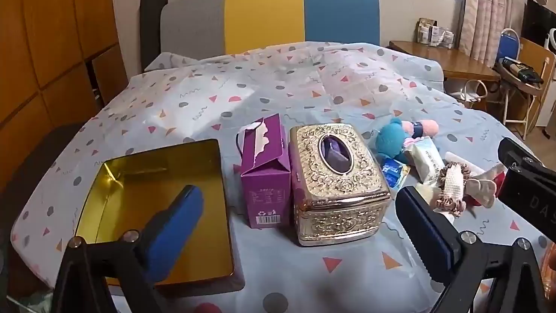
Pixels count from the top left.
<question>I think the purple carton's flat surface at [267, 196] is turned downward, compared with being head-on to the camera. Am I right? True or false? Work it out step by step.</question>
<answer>Normal (right, down, forward): [0.09, 0.63, -0.77]
Result: True.</answer>
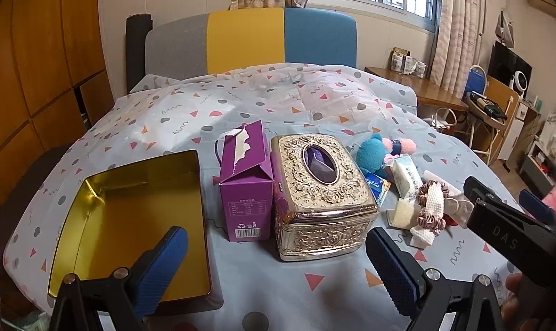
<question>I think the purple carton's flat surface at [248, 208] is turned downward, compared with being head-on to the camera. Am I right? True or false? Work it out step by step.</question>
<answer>Normal (right, down, forward): [0.16, 0.60, -0.78]
Result: True.</answer>
